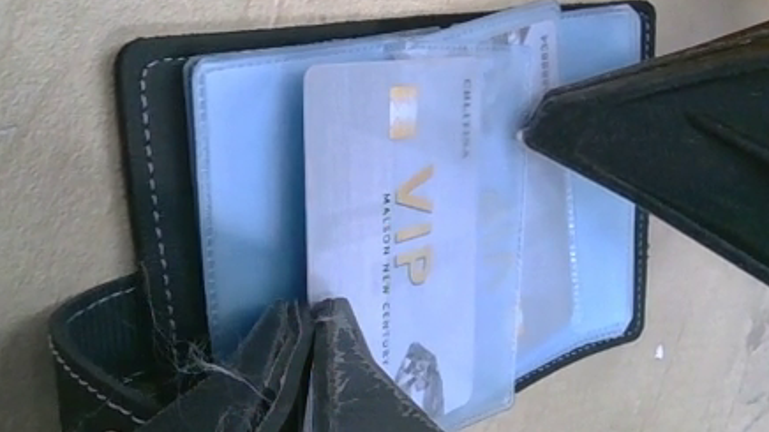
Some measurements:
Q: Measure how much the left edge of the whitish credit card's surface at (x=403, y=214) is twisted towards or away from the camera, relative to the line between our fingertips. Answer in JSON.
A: {"direction": "towards", "degrees": 42}
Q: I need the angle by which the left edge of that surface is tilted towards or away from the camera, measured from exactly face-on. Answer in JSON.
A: {"direction": "towards", "degrees": 47}
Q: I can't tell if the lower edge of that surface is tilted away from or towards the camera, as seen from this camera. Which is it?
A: Away
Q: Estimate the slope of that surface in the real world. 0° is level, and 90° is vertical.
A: 5 degrees
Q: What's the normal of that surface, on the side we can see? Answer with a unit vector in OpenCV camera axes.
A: (0.71, 0.17, -0.68)
